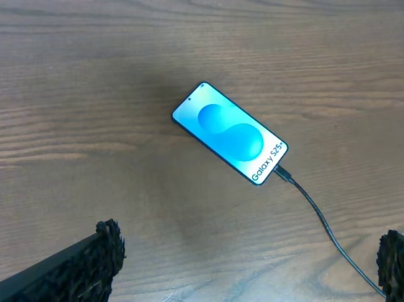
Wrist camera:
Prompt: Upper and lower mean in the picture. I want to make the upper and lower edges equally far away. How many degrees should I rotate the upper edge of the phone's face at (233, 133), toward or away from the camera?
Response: Turn it toward the camera by 19°.

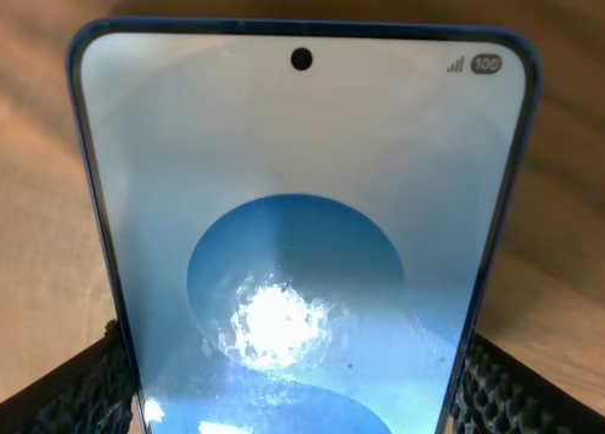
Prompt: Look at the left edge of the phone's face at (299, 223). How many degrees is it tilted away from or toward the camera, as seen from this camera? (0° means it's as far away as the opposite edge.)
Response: Away by 1°.

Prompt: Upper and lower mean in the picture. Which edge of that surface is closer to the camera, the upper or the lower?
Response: Upper.

